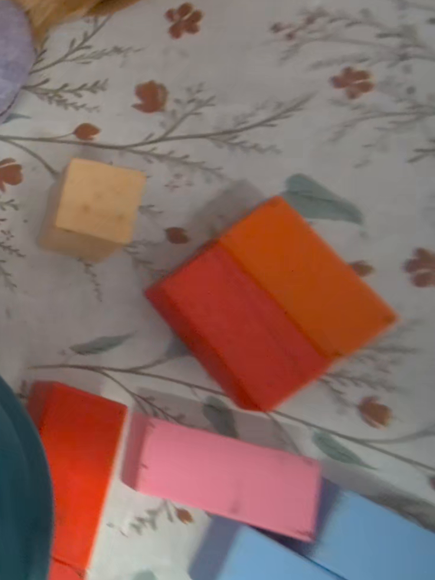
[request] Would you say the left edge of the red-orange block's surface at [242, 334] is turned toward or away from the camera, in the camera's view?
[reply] Toward
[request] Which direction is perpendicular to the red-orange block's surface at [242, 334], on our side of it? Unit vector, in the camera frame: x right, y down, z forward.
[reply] (0.50, -0.13, -0.85)
